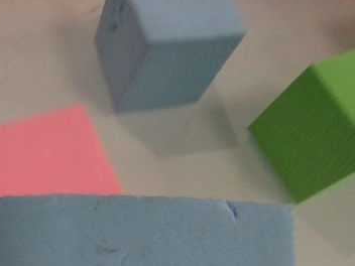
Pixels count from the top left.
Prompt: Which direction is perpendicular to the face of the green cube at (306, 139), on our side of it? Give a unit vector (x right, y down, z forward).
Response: x=-0.80, y=0.29, z=-0.53

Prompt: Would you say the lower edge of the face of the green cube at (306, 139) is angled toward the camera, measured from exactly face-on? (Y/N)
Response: N

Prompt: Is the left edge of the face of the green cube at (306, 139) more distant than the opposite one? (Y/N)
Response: Y

